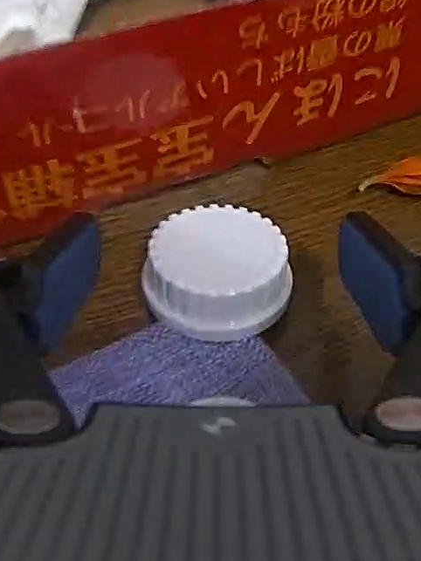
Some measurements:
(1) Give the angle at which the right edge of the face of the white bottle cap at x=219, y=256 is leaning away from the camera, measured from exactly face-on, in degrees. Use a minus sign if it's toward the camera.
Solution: 3
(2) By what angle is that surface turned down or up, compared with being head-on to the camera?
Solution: 41° up
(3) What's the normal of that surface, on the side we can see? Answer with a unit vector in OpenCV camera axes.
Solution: (0.03, -0.63, -0.78)
